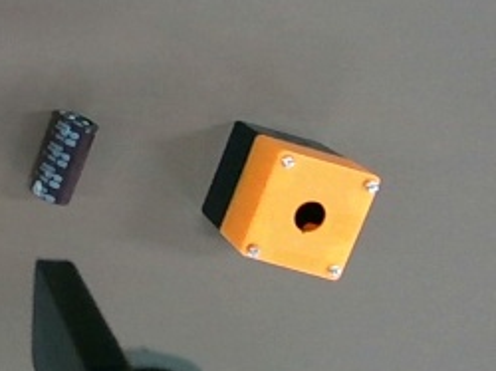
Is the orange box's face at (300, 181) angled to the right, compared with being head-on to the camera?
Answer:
yes
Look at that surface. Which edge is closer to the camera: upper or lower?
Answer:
the upper edge
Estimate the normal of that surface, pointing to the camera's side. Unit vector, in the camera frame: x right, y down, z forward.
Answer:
(0.39, 0.34, -0.86)
